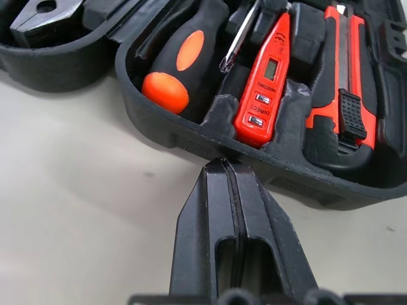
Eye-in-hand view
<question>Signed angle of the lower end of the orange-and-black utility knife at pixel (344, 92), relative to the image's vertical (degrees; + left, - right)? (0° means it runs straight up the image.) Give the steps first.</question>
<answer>Ends: lower (341, 173); upper (347, 0)
Result: 2</answer>
